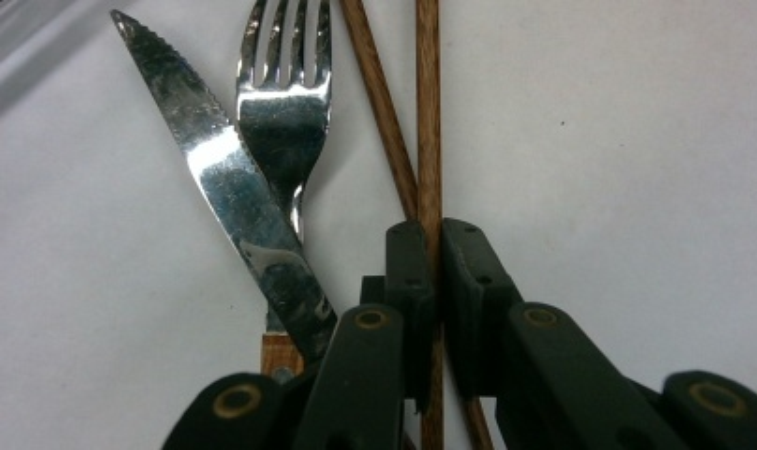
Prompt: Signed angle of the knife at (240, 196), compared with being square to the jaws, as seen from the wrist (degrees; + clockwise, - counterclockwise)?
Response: -31

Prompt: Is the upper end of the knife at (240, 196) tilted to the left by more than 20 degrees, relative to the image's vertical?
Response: Yep

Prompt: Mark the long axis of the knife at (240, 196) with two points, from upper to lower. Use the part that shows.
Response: (129, 6) and (330, 351)

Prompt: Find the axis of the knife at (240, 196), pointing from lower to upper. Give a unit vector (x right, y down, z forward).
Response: (-0.50, -0.87, 0.00)

